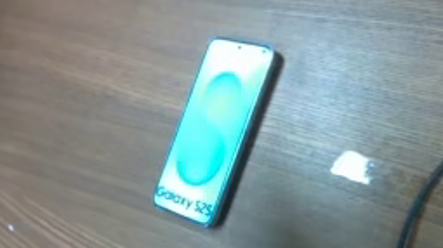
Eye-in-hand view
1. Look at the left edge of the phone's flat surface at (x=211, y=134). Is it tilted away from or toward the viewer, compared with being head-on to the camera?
Away from the viewer
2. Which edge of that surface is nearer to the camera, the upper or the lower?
The lower edge
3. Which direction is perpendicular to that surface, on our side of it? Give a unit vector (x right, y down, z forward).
x=-0.64, y=-0.33, z=-0.69
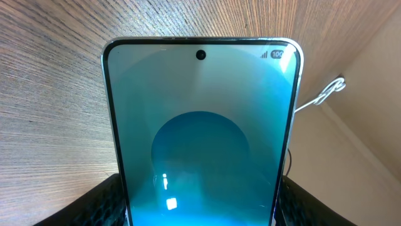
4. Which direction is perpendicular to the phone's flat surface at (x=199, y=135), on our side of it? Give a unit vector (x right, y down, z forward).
x=-0.01, y=0.35, z=-0.94
